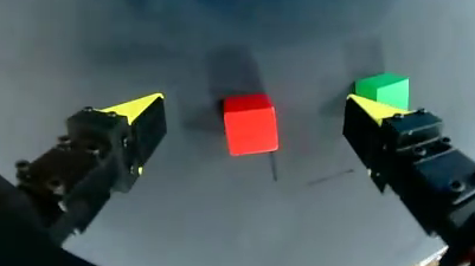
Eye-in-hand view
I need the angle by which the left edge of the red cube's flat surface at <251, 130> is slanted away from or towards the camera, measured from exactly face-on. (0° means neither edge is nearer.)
6° towards.
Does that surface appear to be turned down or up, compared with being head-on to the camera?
Down.
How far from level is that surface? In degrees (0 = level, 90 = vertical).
1°.
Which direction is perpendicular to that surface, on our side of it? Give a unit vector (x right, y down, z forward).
(0.04, 0.42, -0.90)
